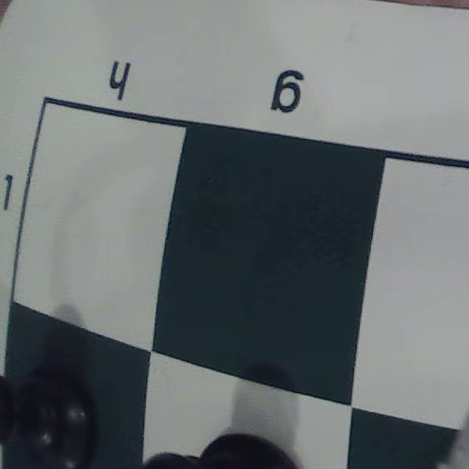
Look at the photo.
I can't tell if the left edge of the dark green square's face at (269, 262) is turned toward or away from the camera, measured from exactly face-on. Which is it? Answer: Away
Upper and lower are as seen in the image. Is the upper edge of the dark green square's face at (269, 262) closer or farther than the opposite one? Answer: Farther
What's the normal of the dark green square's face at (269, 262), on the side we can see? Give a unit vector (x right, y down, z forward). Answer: x=-0.46, y=-0.19, z=-0.87
